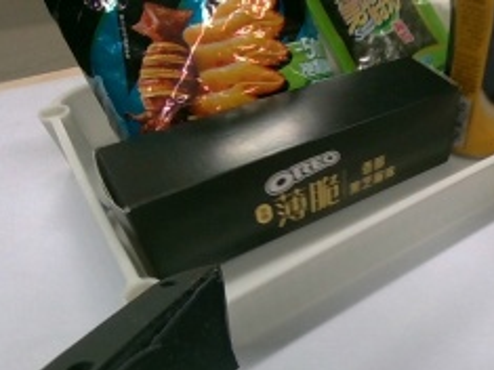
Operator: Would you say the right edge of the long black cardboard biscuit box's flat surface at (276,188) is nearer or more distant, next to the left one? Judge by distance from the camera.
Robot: more distant
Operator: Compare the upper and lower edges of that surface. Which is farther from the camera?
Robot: lower
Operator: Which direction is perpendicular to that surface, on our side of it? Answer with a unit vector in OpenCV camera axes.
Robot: (0.42, 0.51, -0.75)
